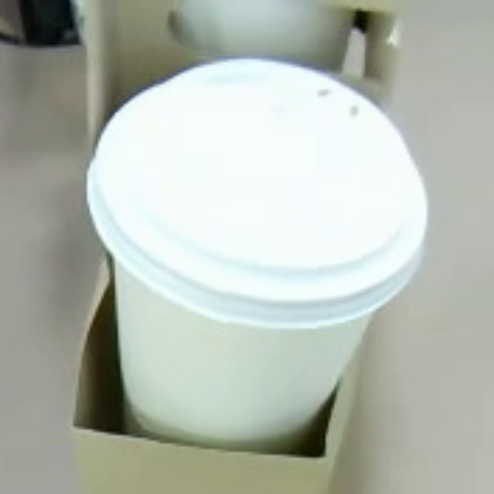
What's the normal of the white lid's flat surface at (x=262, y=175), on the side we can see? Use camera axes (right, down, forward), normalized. x=0.08, y=-0.55, z=-0.83
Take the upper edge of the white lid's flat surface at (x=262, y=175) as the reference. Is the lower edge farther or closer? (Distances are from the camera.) closer
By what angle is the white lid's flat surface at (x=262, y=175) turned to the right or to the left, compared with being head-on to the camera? right by 6°
